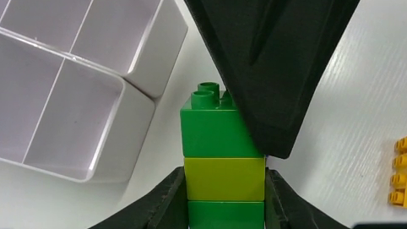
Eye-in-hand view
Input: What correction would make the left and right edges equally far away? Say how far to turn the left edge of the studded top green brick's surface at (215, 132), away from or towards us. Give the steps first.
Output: Normal (right, down, forward): (-0.14, 0.29, -0.95)
Result: Turn it towards us by 7°.
